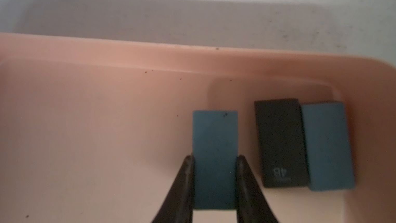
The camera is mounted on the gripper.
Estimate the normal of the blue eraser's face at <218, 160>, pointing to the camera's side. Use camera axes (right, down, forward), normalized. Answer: [-0.06, 0.04, -1.00]
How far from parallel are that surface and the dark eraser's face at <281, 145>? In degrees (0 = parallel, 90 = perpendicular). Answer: 8 deg
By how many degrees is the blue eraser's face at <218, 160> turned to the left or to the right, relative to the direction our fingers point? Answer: 2 deg right
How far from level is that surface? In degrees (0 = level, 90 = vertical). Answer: 8 deg
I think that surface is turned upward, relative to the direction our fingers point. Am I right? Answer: Yes
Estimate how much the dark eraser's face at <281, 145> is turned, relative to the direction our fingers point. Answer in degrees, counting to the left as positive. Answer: 5
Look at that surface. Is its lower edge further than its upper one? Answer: Yes
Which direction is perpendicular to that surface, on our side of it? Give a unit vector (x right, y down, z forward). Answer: [-0.18, 0.13, -0.98]
